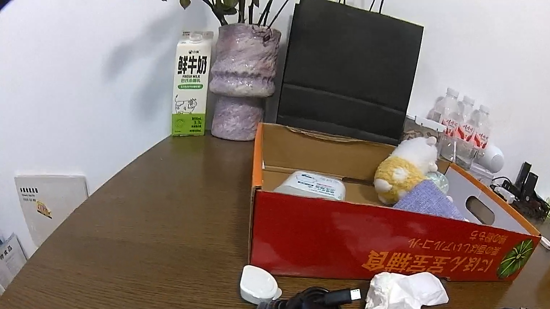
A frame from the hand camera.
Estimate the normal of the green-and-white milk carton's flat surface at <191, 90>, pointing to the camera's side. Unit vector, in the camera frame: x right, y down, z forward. x=0.22, y=0.29, z=-0.93
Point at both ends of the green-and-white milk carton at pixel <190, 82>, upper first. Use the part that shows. <195, 31> and <188, 135>
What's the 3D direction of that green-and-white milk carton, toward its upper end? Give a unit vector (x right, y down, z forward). x=0.10, y=-0.96, z=-0.27
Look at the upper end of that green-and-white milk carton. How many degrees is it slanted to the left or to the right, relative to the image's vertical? right by 4°
